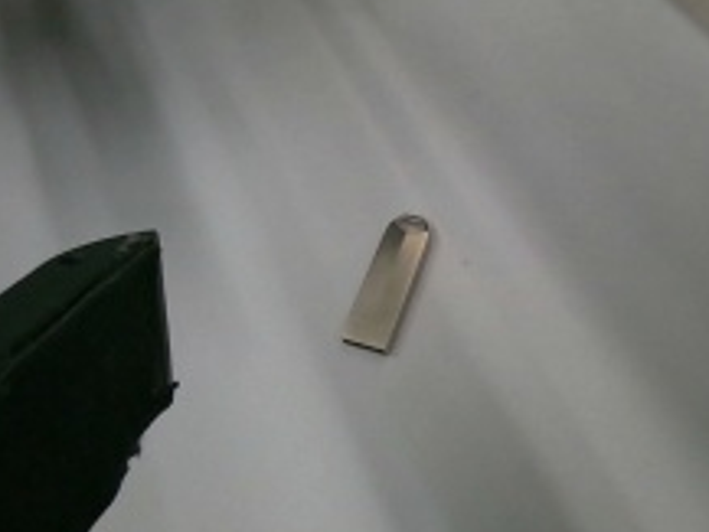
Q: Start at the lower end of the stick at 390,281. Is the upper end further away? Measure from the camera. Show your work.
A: Ends: upper 417,216; lower 362,348
Axis, lower to upper (right, down, forward): x=0.37, y=-0.85, z=0.37
Result: yes
